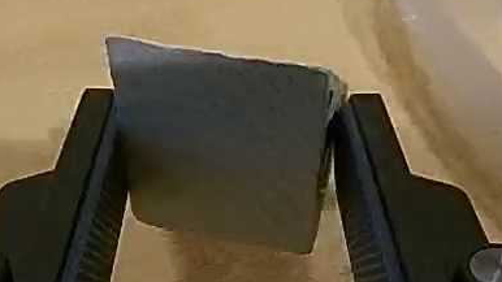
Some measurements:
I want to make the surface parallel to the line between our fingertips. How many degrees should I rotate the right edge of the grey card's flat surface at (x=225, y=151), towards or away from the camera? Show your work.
Normal (right, down, forward): x=-0.08, y=0.64, z=-0.76
Line between the fingertips: x=1.00, y=0.00, z=0.04
Result: Turn it 7 deg away from the camera.
